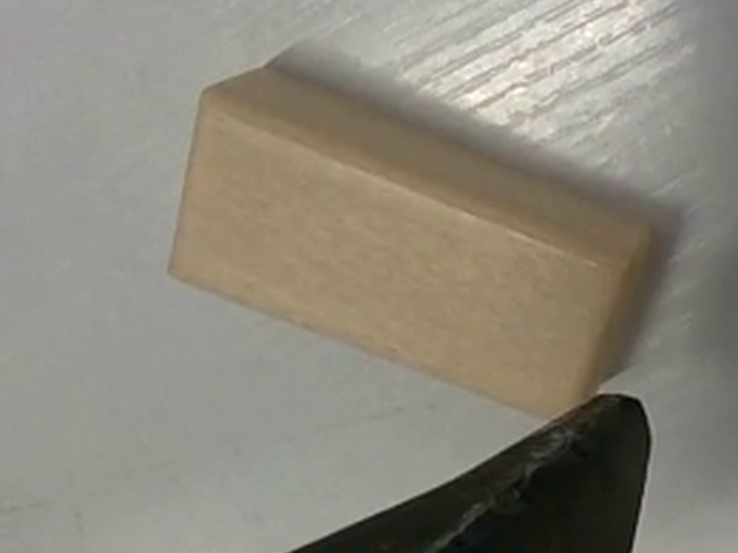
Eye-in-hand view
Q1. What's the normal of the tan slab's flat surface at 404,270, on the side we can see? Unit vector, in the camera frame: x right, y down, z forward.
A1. (-0.41, 0.38, -0.83)

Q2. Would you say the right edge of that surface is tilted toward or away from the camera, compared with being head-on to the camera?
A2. toward the camera

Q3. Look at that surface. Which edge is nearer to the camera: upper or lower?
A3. the upper edge

